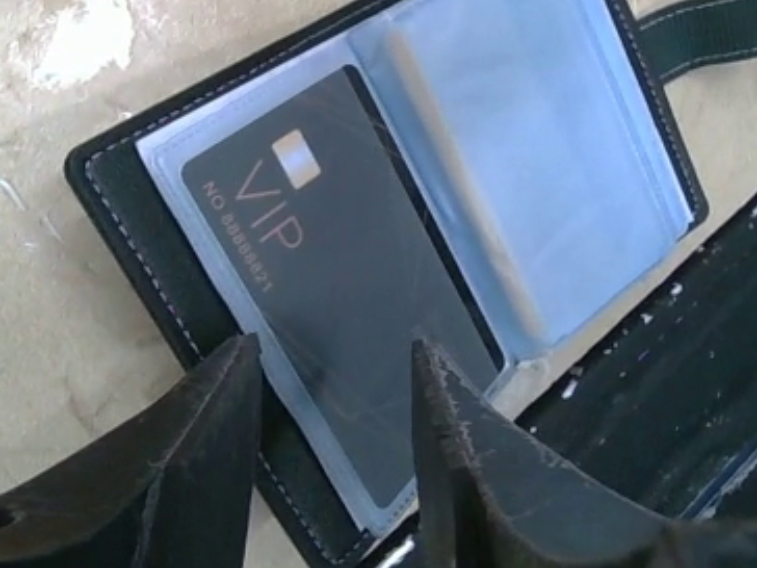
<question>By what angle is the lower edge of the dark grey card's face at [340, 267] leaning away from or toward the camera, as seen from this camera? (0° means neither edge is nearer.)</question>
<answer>2 degrees away from the camera</answer>
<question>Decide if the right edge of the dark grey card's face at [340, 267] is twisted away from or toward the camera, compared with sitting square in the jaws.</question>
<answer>away from the camera</answer>
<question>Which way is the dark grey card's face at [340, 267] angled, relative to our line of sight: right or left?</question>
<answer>right</answer>
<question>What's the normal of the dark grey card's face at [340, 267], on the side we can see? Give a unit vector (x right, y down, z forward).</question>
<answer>[0.51, 0.05, -0.86]</answer>
